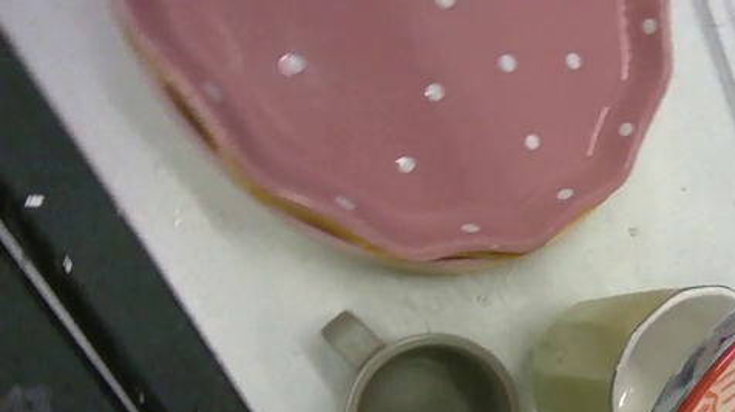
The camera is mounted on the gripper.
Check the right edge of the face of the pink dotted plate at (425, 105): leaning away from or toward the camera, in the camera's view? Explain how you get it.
Normal (right, down, forward): (0.23, -0.06, -0.97)
Result: away from the camera
